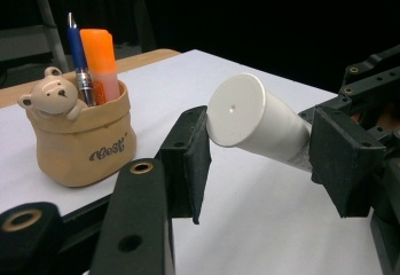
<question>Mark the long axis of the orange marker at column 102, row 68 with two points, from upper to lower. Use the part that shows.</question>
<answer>column 95, row 28 and column 108, row 104</answer>
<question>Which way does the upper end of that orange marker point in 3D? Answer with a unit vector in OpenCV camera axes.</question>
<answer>(-0.04, -0.93, -0.37)</answer>
